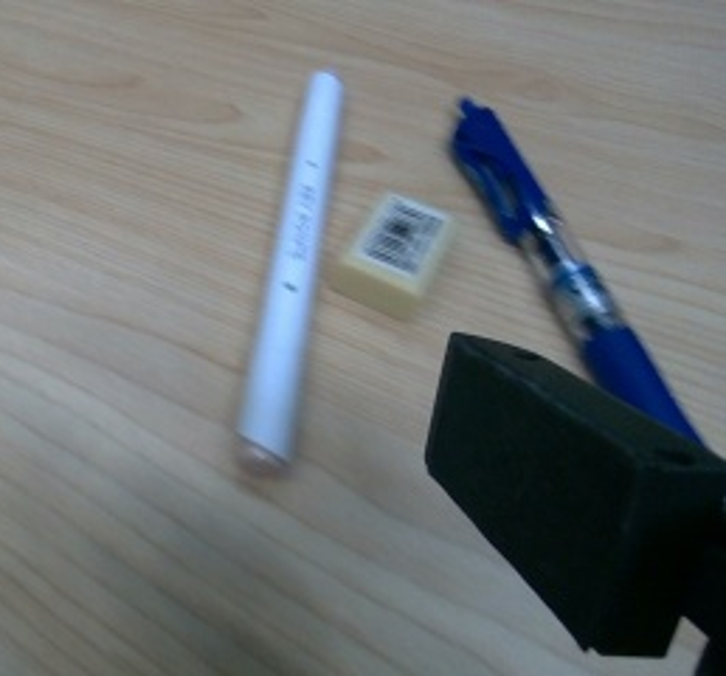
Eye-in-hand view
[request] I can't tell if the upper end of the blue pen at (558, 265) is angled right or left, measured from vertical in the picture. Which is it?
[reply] left
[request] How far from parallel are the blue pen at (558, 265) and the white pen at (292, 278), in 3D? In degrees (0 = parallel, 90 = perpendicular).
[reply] 21°
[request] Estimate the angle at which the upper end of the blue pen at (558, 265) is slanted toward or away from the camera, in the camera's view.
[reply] 31° away from the camera
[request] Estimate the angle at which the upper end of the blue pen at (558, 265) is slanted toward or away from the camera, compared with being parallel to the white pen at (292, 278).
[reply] 11° toward the camera
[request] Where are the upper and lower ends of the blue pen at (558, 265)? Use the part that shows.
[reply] (454, 105) and (677, 447)
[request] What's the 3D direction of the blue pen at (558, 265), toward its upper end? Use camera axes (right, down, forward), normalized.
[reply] x=-0.29, y=-0.82, z=0.49
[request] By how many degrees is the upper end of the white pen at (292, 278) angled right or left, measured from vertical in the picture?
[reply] 9° right
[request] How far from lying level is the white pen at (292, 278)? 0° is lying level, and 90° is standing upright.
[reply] 1°
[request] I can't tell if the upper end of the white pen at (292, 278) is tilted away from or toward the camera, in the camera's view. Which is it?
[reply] away from the camera
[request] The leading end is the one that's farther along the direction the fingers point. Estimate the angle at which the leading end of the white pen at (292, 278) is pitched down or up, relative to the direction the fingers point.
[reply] 40° up
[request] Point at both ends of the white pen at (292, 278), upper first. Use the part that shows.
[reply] (325, 71) and (261, 470)
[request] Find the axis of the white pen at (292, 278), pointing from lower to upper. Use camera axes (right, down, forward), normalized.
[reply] x=0.06, y=-0.82, z=0.57
